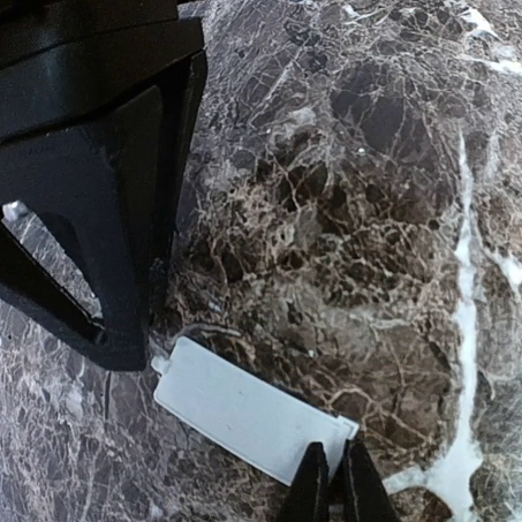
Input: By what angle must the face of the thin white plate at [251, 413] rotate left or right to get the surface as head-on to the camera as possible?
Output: turn it 23° right
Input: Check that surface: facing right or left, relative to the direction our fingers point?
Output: left
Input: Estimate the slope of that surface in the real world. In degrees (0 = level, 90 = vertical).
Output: 1°
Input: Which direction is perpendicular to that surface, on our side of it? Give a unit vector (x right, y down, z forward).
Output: x=-0.37, y=-0.30, z=-0.88
